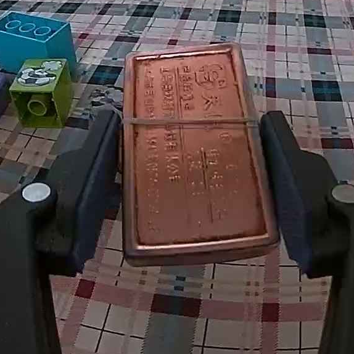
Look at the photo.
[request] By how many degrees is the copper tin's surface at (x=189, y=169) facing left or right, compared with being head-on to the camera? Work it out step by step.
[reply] Normal (right, down, forward): (-0.08, -0.35, -0.93)
Result: 3° left
